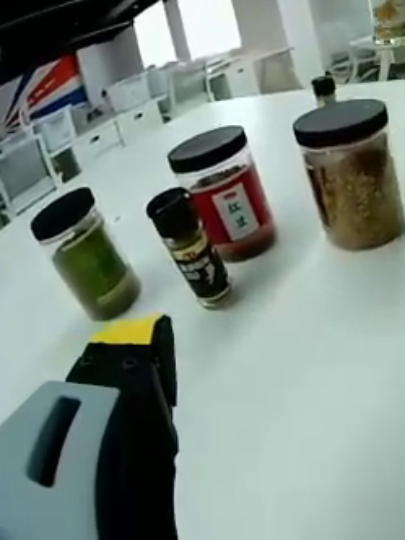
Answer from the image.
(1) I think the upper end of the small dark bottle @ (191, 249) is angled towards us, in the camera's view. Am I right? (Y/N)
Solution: Y
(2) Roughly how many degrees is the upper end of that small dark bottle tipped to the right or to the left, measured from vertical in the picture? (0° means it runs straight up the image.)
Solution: 29° left
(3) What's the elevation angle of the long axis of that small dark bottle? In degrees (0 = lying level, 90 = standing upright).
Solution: 88°
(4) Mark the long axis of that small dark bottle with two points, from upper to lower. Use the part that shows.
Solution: (162, 192) and (223, 303)
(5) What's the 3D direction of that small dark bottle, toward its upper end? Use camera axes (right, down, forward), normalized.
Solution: (-0.43, -0.75, -0.49)
